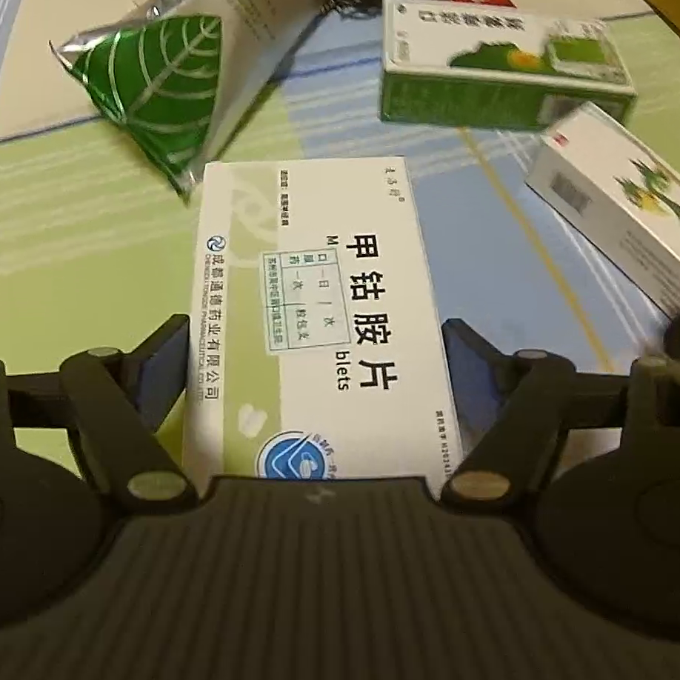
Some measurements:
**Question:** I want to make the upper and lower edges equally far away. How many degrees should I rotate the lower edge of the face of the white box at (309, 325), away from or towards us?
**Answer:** Turn it 27 degrees away from us

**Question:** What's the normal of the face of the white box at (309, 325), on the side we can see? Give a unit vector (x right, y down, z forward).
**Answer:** x=0.04, y=-0.43, z=-0.90

